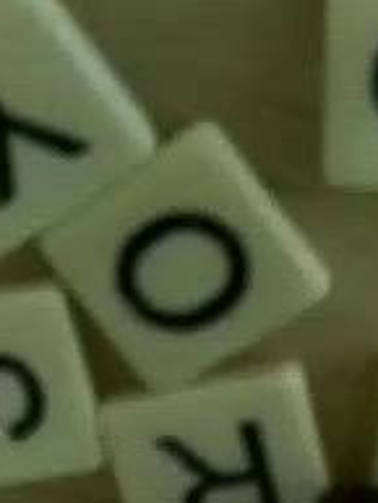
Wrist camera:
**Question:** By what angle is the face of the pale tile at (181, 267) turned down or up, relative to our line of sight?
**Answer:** 24° down.

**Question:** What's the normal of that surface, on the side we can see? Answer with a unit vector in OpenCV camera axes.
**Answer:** x=-0.07, y=0.39, z=-0.92

